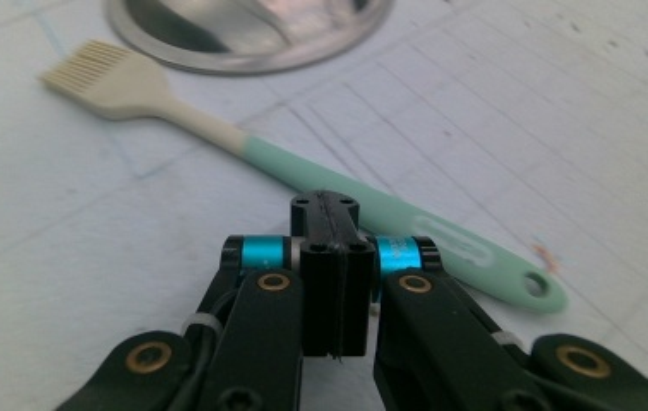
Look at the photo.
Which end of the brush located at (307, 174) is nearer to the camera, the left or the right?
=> Right
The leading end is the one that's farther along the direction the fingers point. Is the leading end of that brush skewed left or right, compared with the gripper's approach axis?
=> Left
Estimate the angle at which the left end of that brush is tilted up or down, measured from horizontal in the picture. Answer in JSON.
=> {"direction": "up", "degrees": 26}
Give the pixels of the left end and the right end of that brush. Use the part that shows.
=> (52, 50) and (567, 301)
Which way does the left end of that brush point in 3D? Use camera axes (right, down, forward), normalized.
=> (-0.87, -0.44, 0.22)
